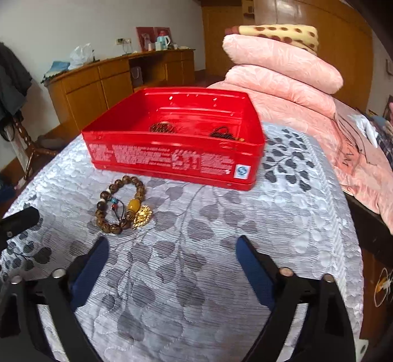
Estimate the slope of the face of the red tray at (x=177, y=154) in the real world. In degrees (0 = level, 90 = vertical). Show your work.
Normal (right, down, forward): x=-0.19, y=0.68, z=-0.71
Up: x=0.02, y=-0.71, z=-0.70
Result: 89°
